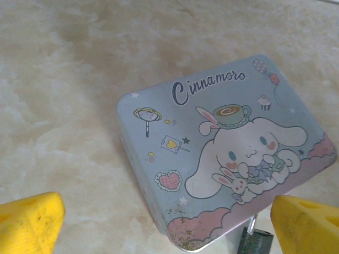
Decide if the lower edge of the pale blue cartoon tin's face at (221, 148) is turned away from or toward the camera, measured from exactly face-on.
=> toward
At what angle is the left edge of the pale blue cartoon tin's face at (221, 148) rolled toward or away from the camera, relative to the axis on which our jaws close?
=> 11 degrees toward
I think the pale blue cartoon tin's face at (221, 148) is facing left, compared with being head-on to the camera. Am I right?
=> no
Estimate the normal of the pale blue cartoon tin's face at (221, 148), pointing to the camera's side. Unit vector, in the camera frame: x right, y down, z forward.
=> (0.20, -0.38, -0.90)
